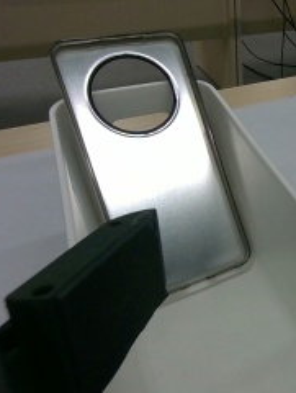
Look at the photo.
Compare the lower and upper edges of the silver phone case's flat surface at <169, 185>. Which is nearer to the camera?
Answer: the lower edge
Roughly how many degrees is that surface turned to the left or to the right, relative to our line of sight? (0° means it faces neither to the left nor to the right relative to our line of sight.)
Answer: to the right by 3 deg
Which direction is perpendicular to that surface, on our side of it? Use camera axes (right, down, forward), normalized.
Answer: x=0.00, y=-0.14, z=-0.99
